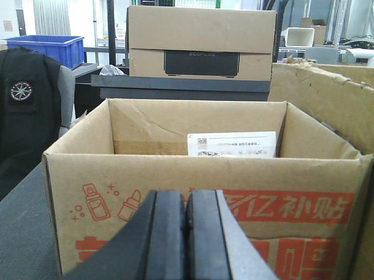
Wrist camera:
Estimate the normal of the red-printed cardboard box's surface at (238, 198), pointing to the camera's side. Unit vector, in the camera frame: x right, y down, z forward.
x=0.04, y=0.34, z=-0.94
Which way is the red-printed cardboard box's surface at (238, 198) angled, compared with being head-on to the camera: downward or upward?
Downward.
